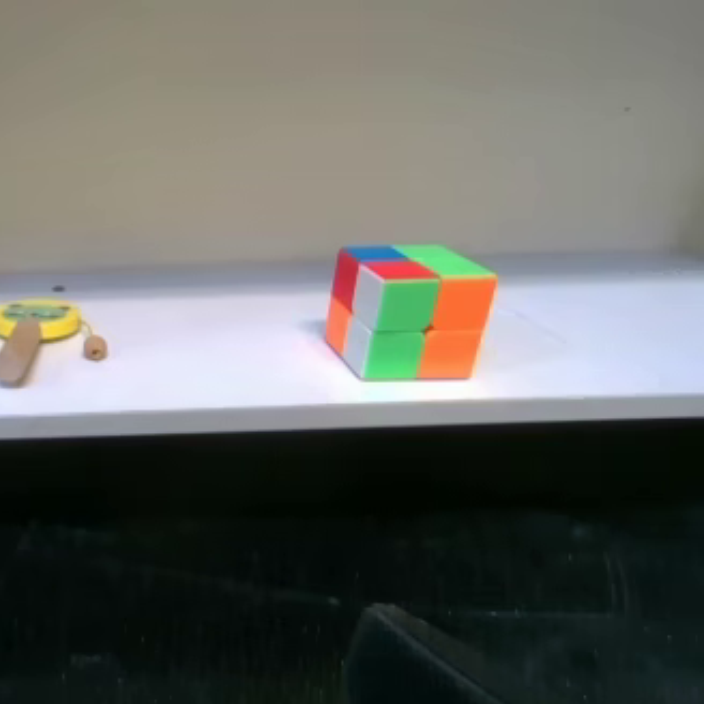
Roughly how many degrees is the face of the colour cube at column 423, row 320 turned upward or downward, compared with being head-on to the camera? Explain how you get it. Normal (right, down, forward): [0.33, 0.47, -0.82]
Result: down by 29°
